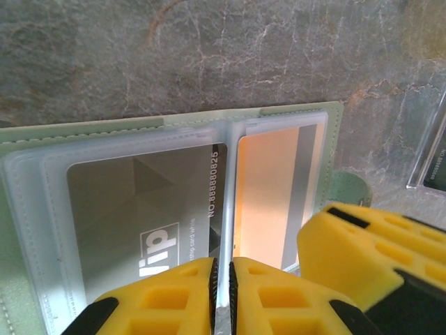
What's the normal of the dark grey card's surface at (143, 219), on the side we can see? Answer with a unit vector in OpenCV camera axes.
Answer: (0.57, 0.29, -0.77)
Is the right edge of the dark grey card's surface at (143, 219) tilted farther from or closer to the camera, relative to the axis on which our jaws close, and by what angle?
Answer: Farther by 35°
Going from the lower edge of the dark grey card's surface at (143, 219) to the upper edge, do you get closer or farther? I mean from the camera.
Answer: Closer
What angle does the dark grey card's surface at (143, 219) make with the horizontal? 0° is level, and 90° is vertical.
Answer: 2°
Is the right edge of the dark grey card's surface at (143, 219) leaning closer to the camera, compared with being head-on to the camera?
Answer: No
